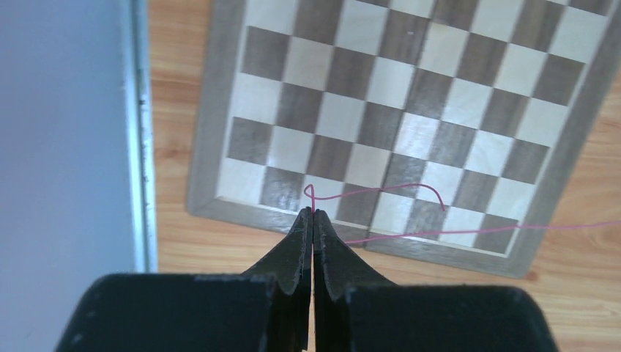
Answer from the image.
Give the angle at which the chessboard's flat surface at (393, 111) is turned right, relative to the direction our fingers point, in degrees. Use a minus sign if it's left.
1

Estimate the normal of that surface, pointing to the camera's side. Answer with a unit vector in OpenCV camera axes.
[0.01, 0.26, -0.97]

